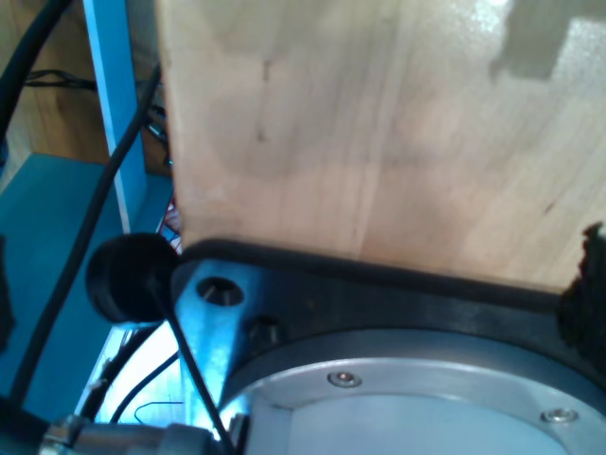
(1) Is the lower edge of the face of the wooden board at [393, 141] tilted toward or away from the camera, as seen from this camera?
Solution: away from the camera
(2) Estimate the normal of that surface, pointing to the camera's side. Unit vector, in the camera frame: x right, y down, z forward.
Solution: (-0.13, 0.70, -0.70)
